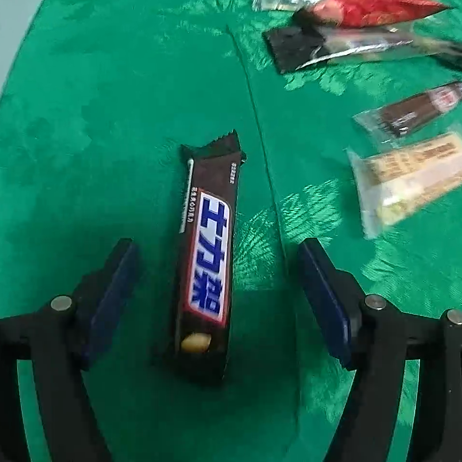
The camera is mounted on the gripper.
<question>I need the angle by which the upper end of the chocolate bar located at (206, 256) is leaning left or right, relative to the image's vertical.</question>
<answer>Right by 5 deg.</answer>
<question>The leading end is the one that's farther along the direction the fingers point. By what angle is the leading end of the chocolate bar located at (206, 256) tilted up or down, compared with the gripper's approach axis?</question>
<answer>Up by 46 deg.</answer>
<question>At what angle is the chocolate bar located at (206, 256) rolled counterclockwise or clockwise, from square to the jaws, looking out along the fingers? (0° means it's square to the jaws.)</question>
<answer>Clockwise by 6 deg.</answer>
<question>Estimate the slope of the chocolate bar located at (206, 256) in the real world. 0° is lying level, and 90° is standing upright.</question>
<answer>1 deg.</answer>
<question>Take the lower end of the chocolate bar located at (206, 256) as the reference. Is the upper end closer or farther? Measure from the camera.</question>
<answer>Farther.</answer>
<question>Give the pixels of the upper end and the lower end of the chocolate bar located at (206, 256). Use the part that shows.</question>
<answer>(217, 129) and (196, 382)</answer>
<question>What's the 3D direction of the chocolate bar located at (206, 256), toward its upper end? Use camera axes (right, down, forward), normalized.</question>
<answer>[0.05, -0.96, 0.28]</answer>
